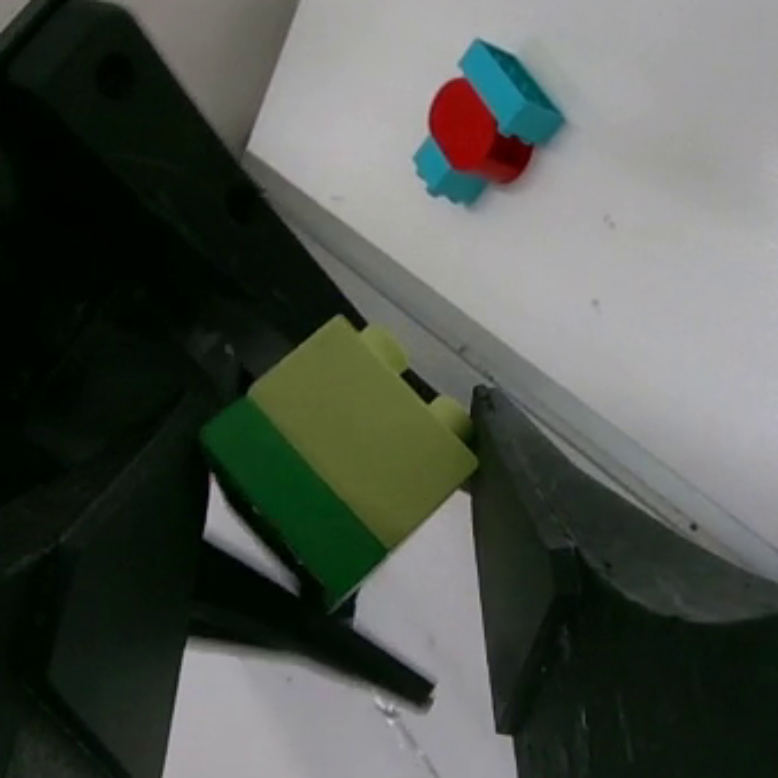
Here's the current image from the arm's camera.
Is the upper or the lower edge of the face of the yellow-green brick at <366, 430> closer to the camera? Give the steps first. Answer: Normal (right, down, forward): (0.06, -0.21, -0.98)
Result: the lower edge
